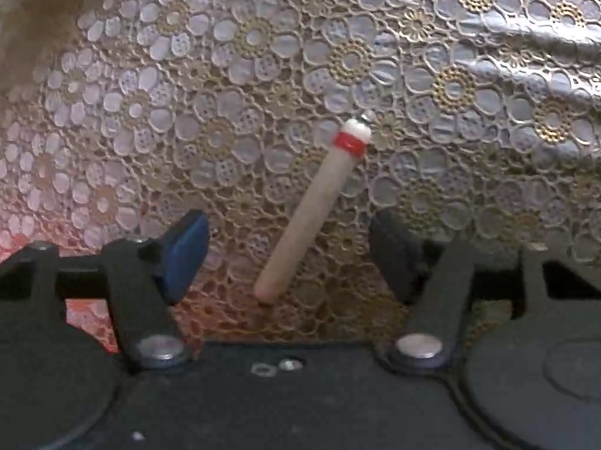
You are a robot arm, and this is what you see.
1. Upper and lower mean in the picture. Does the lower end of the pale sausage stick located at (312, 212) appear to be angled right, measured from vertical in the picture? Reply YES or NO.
NO
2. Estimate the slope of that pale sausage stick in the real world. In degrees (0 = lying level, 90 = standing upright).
5°
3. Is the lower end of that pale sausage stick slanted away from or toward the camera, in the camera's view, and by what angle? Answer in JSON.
{"direction": "away", "degrees": 10}
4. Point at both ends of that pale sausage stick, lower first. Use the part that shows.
(260, 302) and (362, 121)
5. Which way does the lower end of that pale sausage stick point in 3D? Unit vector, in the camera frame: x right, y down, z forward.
x=-0.48, y=0.86, z=0.20
